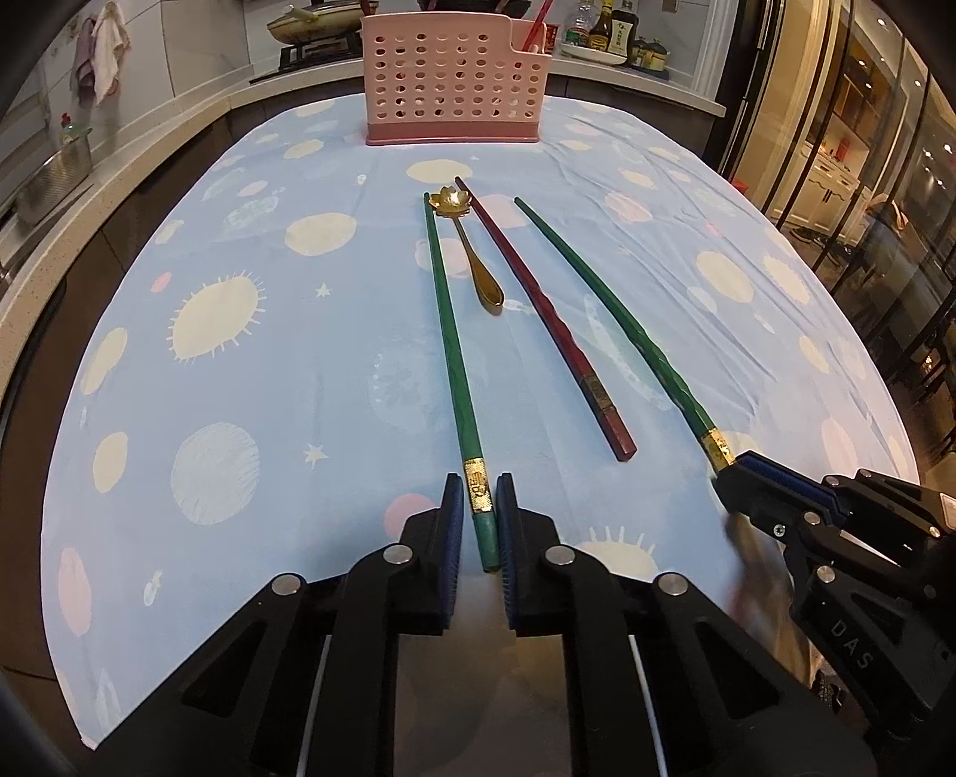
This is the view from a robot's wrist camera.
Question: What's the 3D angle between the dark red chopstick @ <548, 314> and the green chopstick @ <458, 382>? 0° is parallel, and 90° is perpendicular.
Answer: 8°

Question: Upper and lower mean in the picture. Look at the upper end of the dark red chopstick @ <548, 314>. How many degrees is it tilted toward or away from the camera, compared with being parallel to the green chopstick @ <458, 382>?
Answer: 3° toward the camera

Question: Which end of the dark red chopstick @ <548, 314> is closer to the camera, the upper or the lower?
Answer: The lower end

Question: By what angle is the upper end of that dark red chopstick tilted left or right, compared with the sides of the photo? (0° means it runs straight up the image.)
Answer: 32° left

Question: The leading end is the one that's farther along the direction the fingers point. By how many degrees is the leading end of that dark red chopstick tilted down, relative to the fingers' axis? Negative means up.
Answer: -41

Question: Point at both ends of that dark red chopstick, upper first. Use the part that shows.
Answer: <456, 177> and <629, 459>

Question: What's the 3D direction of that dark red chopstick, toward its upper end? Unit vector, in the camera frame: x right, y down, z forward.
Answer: (-0.31, -0.80, 0.51)

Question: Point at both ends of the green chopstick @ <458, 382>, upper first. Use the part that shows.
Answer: <425, 193> and <494, 570>

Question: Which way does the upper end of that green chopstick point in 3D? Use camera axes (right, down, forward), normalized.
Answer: (-0.18, -0.83, 0.53)

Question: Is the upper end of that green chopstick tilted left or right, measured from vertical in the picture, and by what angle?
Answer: 10° left

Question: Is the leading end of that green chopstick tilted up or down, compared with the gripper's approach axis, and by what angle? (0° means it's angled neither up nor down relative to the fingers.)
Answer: 42° up

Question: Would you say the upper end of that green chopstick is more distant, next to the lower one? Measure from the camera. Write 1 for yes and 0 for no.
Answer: 1

